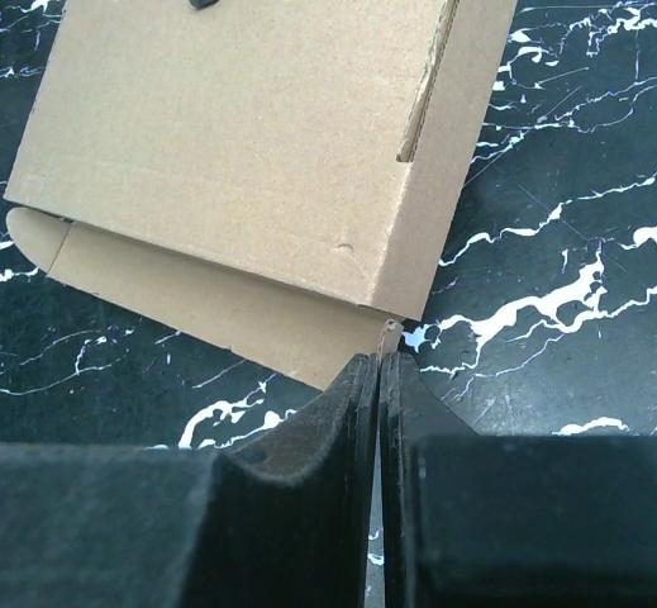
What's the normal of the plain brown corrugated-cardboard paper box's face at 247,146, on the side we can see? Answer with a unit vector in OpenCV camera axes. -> x=-0.55, y=-0.16, z=-0.82
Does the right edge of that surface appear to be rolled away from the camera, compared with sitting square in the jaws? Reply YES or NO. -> NO
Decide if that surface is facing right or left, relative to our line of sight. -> left
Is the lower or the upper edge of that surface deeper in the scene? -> upper
